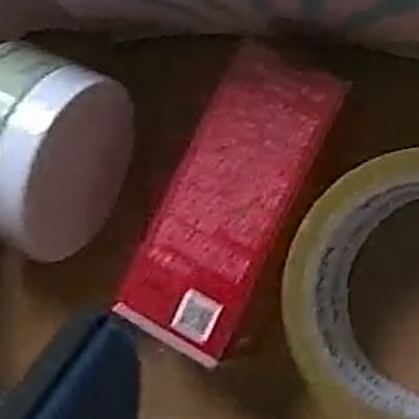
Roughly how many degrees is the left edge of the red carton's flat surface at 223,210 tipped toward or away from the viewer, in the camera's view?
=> Away by 20 deg
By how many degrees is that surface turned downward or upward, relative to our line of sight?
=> Up by 6 deg
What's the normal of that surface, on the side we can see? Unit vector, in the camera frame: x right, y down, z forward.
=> (-0.35, -0.10, -0.93)
